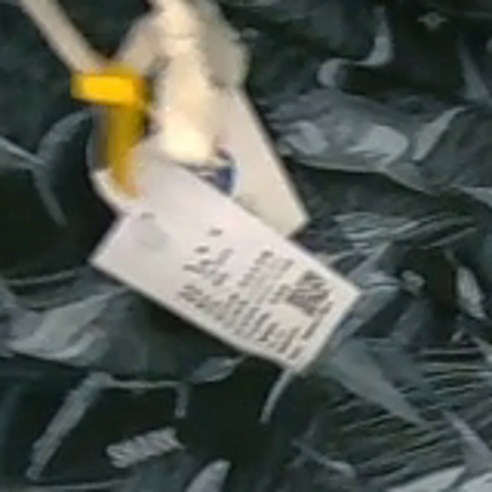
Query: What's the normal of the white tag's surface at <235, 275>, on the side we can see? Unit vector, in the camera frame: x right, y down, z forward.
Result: [0.35, 0.43, -0.83]
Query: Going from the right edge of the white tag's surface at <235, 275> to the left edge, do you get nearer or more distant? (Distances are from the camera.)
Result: Nearer
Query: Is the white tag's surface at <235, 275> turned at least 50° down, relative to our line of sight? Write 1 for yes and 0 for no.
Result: 0
